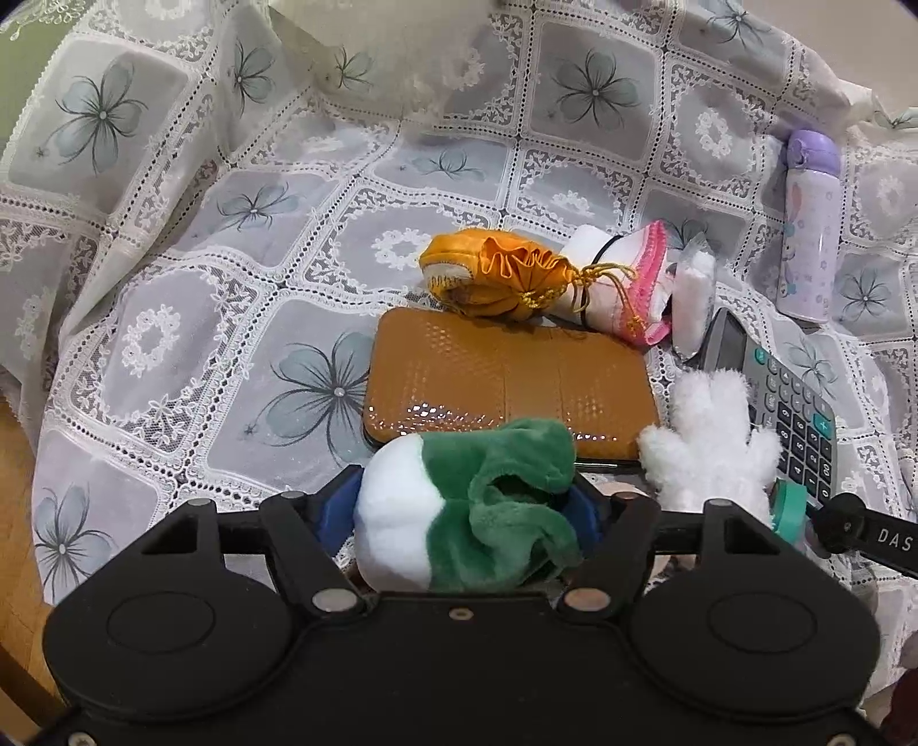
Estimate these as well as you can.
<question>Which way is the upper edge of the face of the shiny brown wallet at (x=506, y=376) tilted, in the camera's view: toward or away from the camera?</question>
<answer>Away</answer>
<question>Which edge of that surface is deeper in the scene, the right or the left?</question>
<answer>Right</answer>
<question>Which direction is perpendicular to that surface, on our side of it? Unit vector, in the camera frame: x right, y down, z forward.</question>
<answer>[0.15, -0.54, -0.83]</answer>
